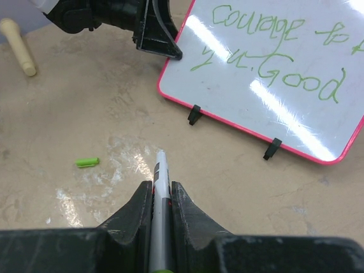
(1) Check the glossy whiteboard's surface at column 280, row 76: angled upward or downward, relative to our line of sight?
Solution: up
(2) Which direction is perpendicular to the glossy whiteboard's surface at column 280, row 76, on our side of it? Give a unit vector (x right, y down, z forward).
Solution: (-0.36, -0.10, -0.93)
